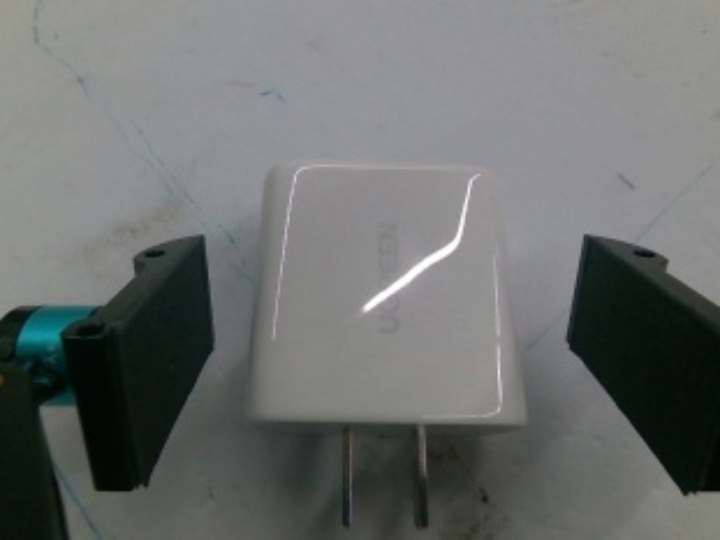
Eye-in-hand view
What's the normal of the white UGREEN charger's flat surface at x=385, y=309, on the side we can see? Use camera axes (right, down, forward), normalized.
[0.04, -0.34, -0.94]
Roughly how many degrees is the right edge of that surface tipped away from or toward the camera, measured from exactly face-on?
6° away
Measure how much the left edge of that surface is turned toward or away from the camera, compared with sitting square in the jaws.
1° toward
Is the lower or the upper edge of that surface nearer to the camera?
lower
